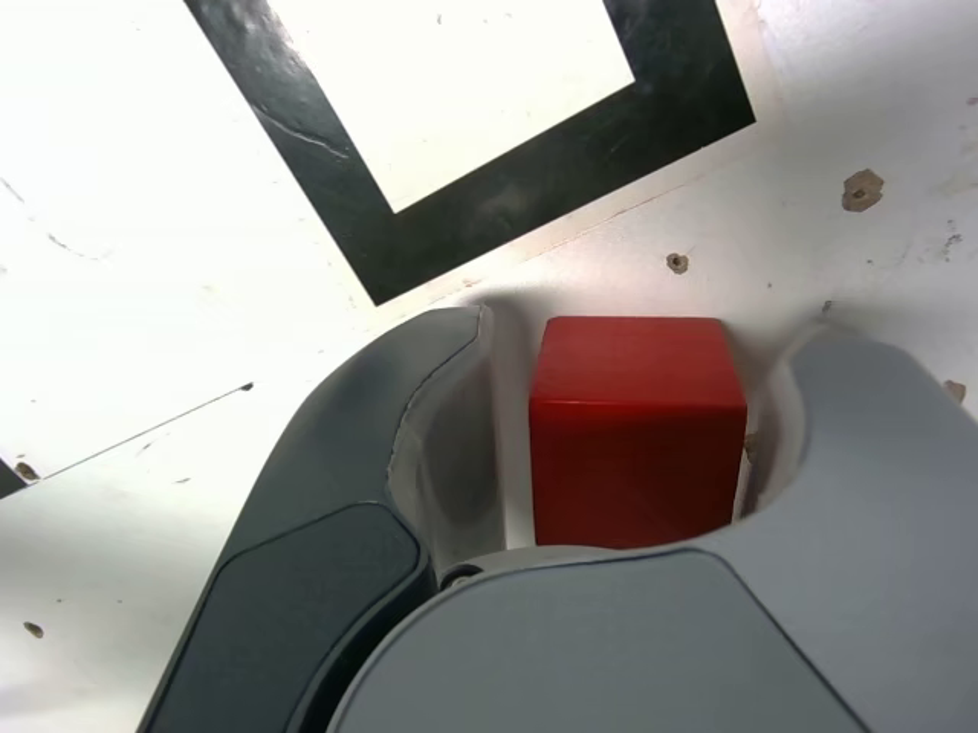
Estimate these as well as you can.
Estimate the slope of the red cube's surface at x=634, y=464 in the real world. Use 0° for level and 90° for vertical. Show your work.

Normal (right, down, forward): [-0.18, 0.40, -0.90]
Up: [-0.19, 0.46, -0.87]
Result: 4°

